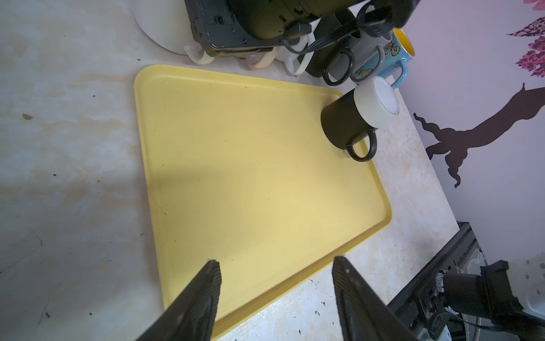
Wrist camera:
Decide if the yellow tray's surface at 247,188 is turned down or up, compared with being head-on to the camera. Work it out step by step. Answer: Normal (right, down, forward): (0.49, -0.29, -0.82)
Result: Up.
